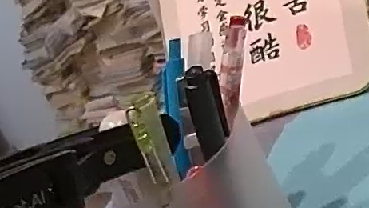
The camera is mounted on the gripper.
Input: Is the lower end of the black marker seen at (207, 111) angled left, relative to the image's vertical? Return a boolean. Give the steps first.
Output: Ends: lower (218, 157); upper (198, 64)
Result: false
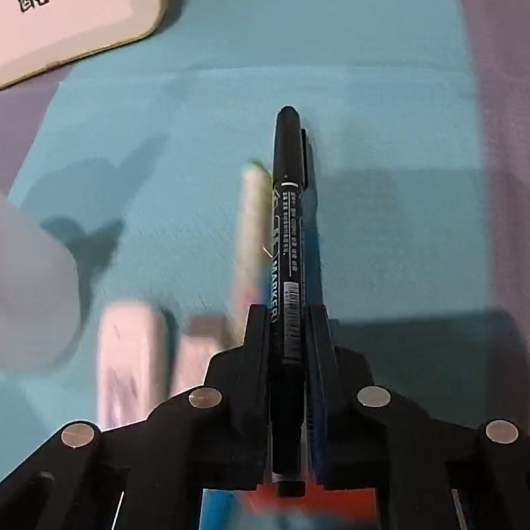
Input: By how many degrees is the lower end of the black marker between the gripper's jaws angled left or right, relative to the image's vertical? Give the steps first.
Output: Ends: lower (286, 496); upper (288, 106)
Result: 0°
